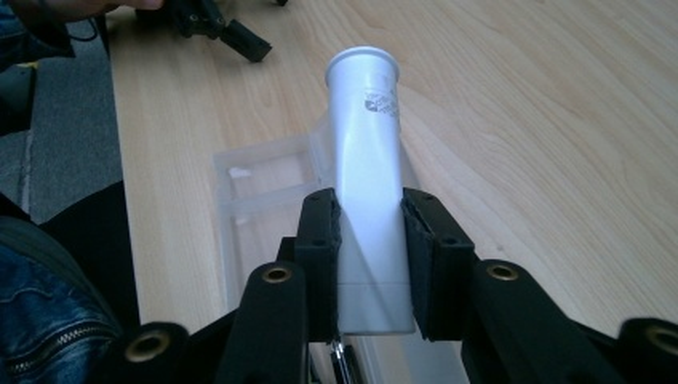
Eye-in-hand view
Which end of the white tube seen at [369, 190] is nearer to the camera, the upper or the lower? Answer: The lower end
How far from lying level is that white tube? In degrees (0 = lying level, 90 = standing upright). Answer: 6 degrees
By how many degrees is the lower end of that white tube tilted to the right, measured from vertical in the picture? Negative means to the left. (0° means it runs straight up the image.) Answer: 3
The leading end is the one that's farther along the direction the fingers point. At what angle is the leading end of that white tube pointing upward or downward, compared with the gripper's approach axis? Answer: 51 degrees upward
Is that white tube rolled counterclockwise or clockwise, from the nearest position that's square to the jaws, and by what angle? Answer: 2 degrees counterclockwise
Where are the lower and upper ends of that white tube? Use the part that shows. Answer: [377, 333] and [361, 47]
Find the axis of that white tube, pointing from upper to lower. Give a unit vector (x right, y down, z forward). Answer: (0.02, 0.93, -0.36)
